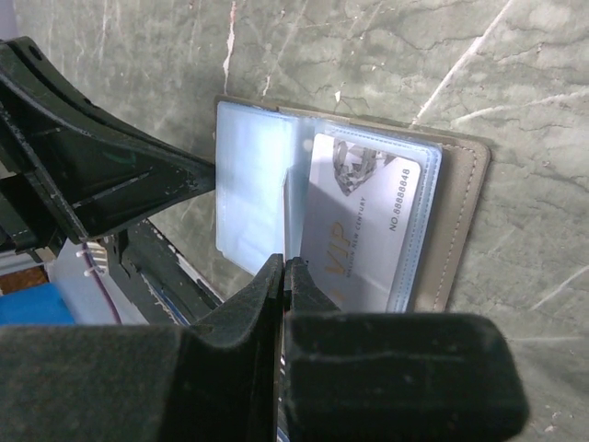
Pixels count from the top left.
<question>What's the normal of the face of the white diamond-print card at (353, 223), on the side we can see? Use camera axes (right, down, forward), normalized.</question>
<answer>(-0.71, 0.20, -0.67)</answer>
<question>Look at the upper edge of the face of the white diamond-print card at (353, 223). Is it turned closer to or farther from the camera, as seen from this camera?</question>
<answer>closer</answer>
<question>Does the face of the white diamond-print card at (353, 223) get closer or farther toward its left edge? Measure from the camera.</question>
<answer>farther</answer>
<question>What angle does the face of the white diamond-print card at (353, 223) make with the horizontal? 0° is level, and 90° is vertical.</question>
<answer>1°</answer>
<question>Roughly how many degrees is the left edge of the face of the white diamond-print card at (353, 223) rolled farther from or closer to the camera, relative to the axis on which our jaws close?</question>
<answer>farther by 44°</answer>
